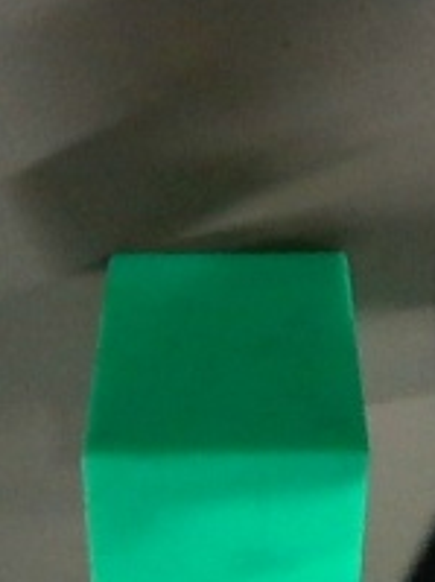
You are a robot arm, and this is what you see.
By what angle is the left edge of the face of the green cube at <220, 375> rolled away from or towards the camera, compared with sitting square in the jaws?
1 deg towards the camera.
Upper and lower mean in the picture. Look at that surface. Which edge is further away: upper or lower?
The upper edge.
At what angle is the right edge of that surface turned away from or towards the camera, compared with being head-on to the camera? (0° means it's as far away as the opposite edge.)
2 deg towards the camera.
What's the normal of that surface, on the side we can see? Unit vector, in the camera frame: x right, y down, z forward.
x=-0.03, y=-0.68, z=-0.73
